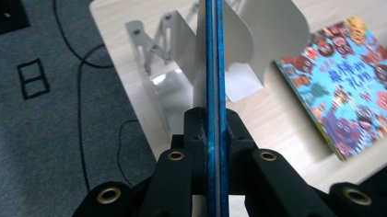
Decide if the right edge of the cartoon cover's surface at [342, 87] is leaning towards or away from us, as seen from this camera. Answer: away
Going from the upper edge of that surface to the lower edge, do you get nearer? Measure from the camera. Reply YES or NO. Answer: YES
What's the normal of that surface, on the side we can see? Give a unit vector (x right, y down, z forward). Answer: x=0.13, y=-0.31, z=-0.94
